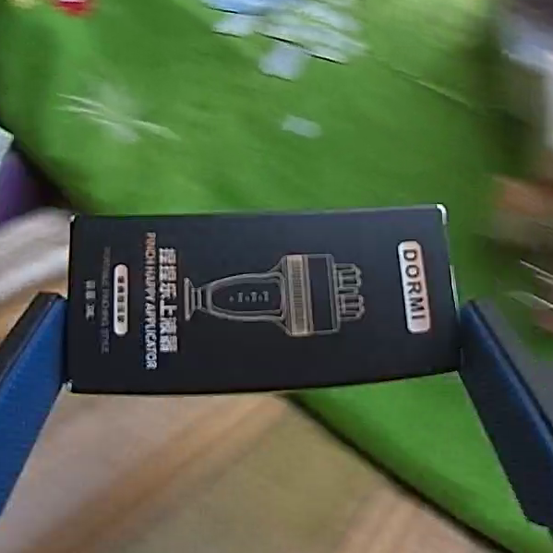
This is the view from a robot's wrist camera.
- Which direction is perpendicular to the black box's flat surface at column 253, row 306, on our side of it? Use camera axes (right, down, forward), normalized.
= x=0.08, y=-0.22, z=-0.97
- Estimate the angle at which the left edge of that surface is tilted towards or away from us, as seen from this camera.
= 2° towards
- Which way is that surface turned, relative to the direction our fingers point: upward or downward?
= Up
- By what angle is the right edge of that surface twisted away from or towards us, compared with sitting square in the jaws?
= 3° away
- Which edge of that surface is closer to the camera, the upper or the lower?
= Lower
